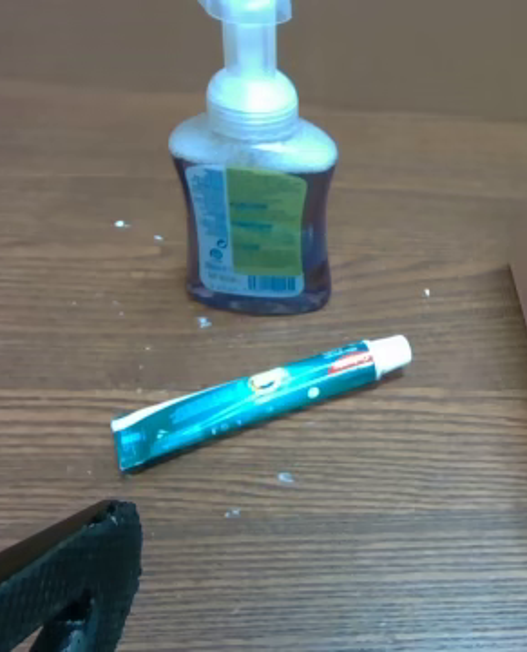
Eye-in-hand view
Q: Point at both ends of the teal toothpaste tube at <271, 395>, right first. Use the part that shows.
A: <410, 348> and <113, 448>
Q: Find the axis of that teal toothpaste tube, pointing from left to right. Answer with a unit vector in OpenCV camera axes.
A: [0.95, -0.28, 0.14]
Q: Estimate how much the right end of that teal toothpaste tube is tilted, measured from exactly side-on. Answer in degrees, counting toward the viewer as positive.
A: -7
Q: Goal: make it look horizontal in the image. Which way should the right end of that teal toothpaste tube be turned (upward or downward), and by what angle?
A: Turn it downward by 19°.
